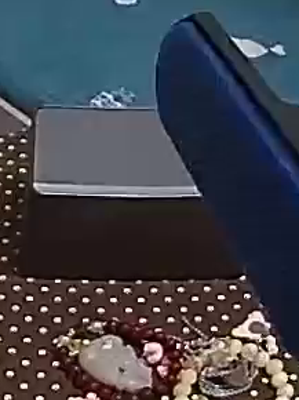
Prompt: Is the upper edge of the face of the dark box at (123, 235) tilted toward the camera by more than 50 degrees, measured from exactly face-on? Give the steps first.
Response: Normal (right, down, forward): (0.10, 0.63, -0.77)
Result: nope

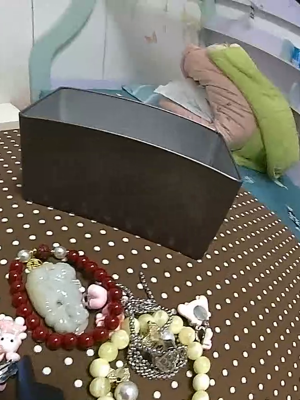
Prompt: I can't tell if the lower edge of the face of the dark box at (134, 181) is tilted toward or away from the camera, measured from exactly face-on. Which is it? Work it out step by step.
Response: Normal (right, down, forward): (-0.11, 0.53, -0.84)
Result: away

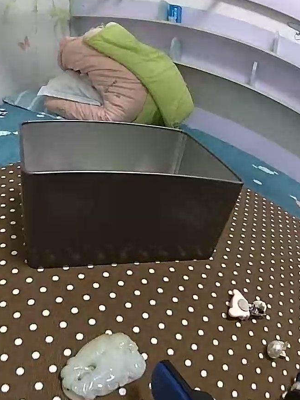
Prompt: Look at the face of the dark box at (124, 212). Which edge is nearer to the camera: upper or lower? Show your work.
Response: Normal (right, down, forward): (0.35, 0.55, -0.76)
Result: upper

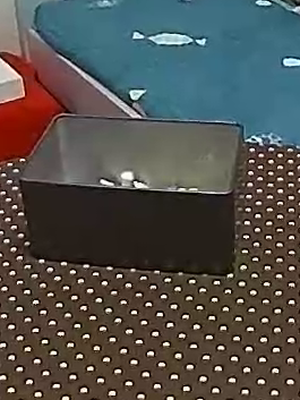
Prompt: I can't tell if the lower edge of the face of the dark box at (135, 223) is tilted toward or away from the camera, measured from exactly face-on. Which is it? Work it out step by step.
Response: Normal (right, down, forward): (-0.18, 0.58, -0.79)
Result: away

